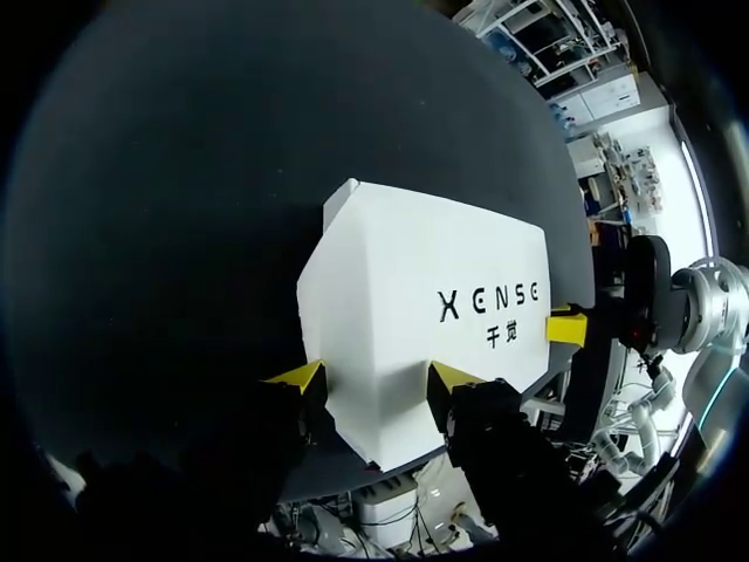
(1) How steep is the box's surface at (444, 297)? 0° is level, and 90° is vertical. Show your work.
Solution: Normal (right, down, forward): x=0.51, y=-0.10, z=-0.85
Up: x=0.46, y=-0.06, z=-0.89
Result: 4 degrees
